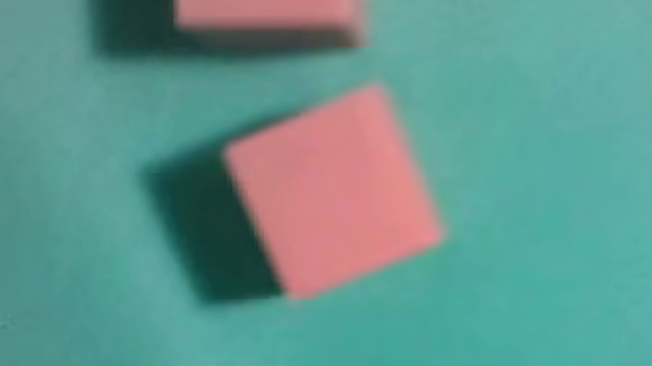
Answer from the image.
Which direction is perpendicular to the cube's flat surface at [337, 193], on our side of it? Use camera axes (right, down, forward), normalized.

[-0.19, -0.04, -0.98]

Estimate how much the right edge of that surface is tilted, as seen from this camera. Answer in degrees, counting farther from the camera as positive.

-10

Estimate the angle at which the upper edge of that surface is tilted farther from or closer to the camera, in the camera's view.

1 deg farther from the camera

